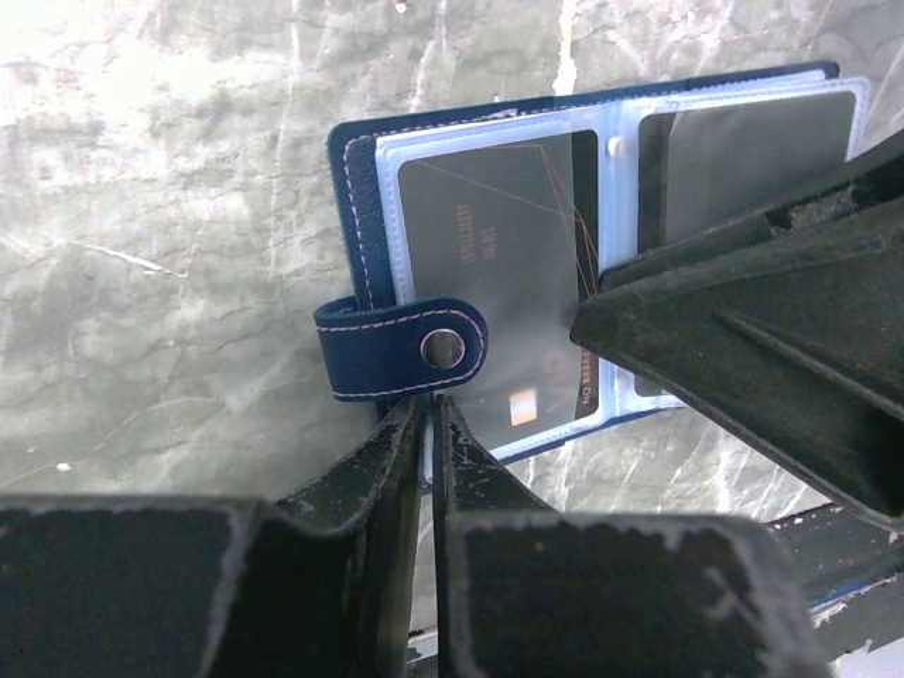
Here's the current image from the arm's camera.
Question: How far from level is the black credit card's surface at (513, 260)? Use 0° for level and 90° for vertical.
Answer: 2 degrees.

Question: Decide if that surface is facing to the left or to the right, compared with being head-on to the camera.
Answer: To the right.

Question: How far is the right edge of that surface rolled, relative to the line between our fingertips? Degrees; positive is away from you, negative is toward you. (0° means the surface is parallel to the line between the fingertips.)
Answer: 22

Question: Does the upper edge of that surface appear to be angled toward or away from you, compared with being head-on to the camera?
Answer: Toward me.

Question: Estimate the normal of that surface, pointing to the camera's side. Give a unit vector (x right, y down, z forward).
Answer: [0.35, 0.33, -0.88]

